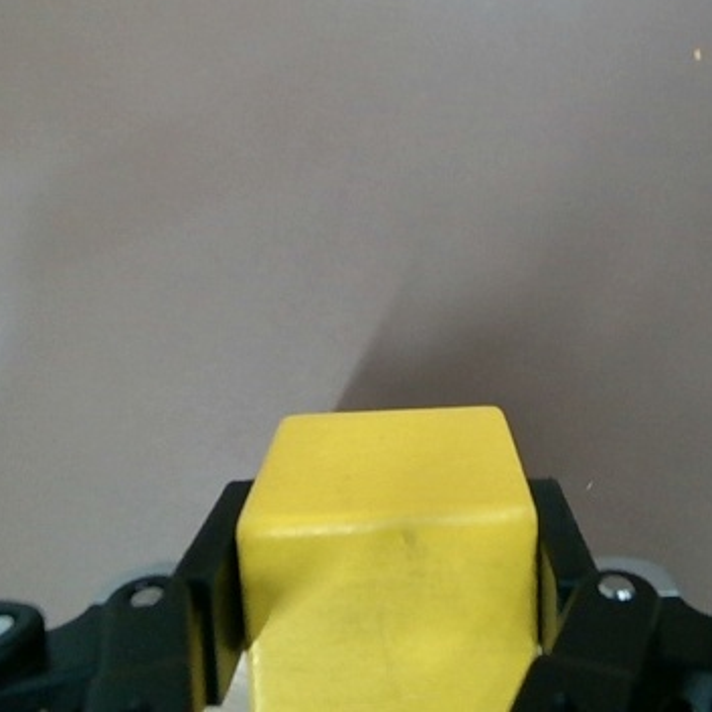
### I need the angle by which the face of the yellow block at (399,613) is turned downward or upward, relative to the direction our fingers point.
Downward by 1°.

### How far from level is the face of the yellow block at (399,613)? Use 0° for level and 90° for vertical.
6°.

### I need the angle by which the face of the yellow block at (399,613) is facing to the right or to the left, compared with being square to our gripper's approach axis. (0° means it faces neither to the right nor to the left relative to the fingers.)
To the right by 3°.

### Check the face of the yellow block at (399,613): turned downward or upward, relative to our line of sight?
Downward.

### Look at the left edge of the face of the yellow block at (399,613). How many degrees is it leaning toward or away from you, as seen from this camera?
0°.

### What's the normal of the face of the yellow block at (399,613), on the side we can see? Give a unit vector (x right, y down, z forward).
(-0.05, 0.28, -0.96)

